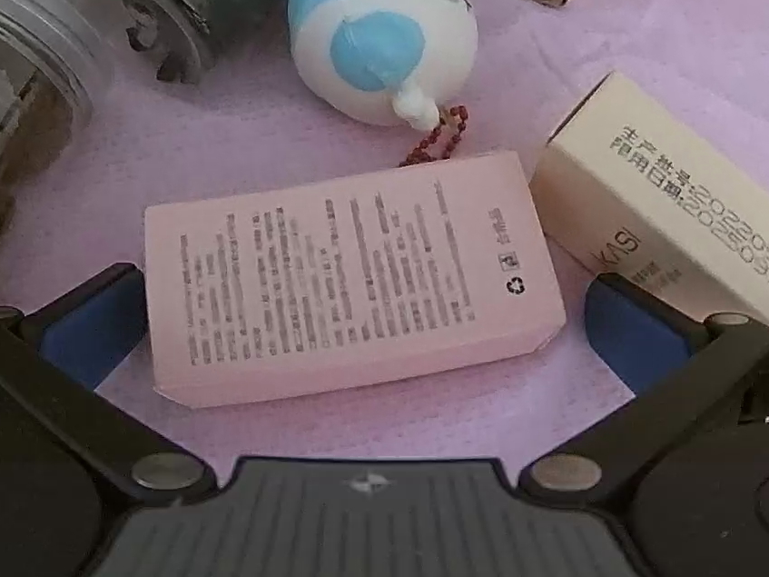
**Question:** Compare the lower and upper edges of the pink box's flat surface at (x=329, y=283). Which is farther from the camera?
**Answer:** the upper edge

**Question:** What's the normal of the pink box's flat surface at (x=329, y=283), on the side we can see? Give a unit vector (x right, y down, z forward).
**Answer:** [0.03, -0.23, -0.97]

